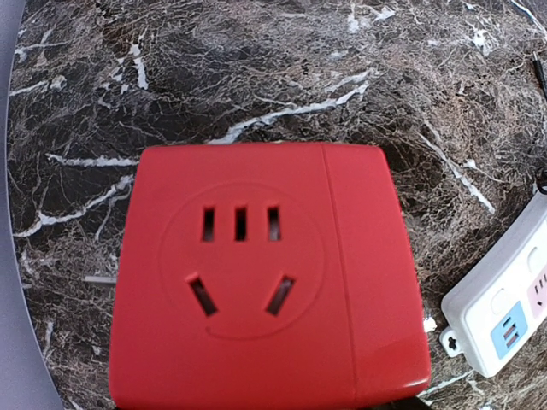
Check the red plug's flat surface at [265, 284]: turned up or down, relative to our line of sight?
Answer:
up
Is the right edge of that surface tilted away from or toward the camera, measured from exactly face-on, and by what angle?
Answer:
2 deg away
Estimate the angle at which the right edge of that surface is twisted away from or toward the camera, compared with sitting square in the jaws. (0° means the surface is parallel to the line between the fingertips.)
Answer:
4 deg away
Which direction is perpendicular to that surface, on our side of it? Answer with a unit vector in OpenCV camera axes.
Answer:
[0.06, -0.46, -0.88]
